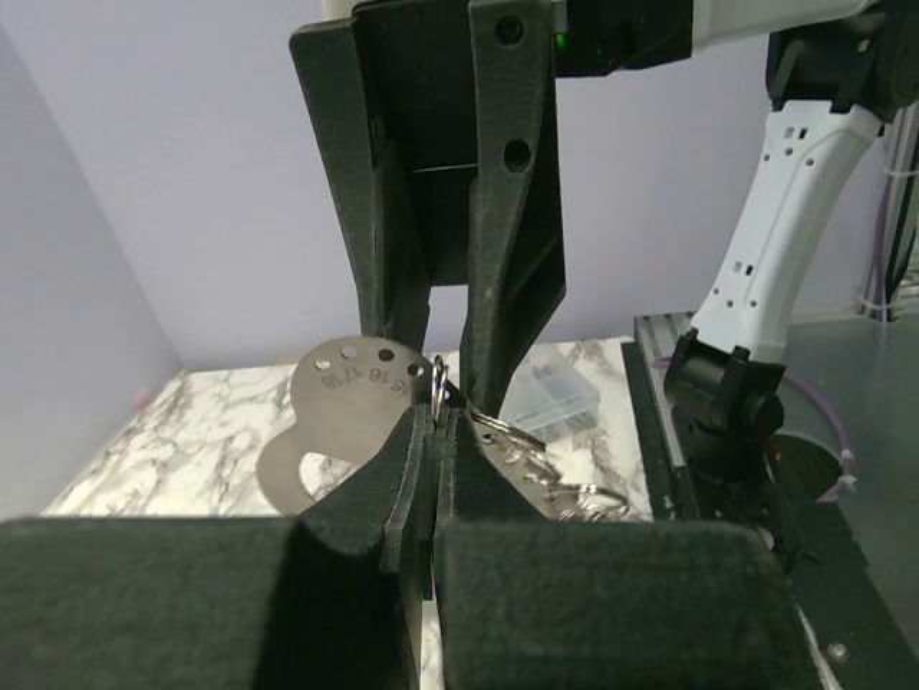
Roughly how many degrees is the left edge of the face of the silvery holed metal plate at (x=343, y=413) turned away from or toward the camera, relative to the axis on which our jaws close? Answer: 5° away
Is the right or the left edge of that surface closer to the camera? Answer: right
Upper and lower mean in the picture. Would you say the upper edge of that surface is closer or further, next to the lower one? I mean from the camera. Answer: closer
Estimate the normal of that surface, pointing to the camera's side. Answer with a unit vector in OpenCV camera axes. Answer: [-0.10, 0.26, -0.96]
